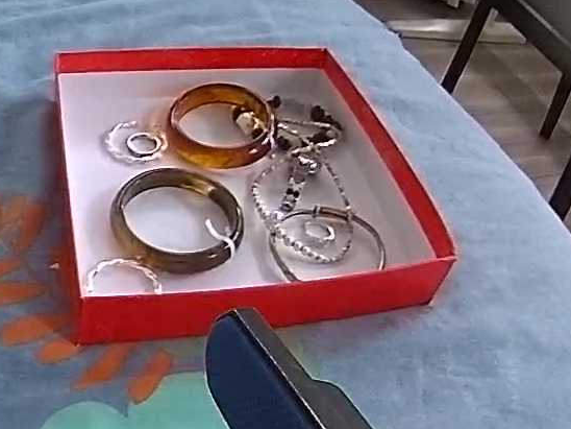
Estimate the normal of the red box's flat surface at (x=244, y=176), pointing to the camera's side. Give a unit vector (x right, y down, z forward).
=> x=0.22, y=-0.70, z=-0.68
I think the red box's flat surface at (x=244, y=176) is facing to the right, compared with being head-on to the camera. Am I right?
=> Yes
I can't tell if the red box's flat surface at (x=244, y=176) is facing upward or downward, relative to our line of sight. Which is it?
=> Up
